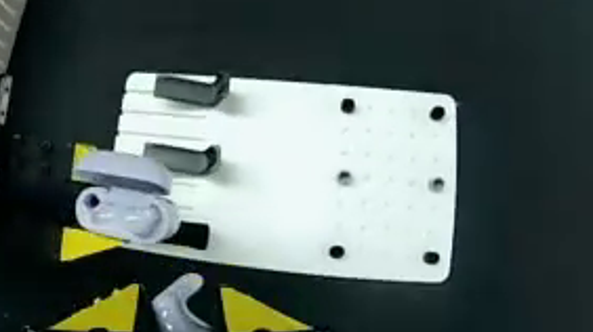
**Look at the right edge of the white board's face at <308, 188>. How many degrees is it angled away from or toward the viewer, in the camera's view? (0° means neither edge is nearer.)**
Away by 2°.

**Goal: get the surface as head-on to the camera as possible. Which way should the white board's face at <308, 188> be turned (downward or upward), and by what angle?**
Turn it down by 7°.

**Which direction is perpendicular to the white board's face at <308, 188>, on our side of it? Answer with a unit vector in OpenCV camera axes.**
x=0.00, y=-0.18, z=-0.98

